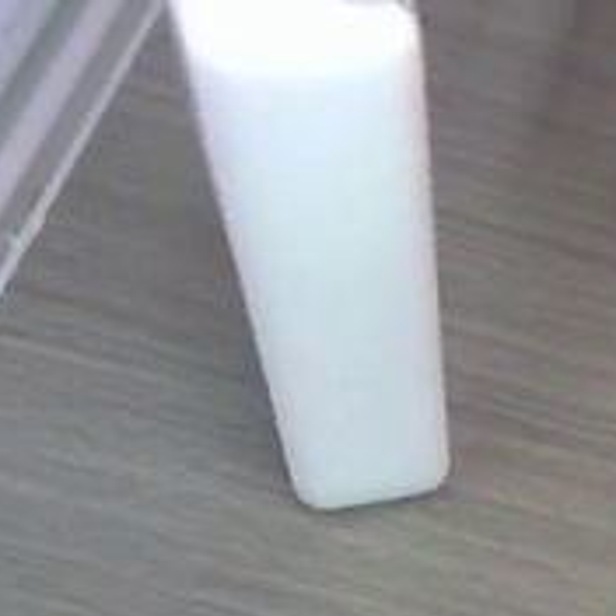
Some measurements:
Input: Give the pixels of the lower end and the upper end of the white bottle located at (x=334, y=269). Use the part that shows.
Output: (x=374, y=504) and (x=287, y=1)
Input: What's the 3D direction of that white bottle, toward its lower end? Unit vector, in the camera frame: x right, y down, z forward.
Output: x=0.10, y=0.64, z=0.76
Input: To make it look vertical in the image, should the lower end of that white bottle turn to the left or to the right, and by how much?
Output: turn it left by 10°
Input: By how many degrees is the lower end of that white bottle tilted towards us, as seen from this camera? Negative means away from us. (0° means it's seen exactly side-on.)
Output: -50
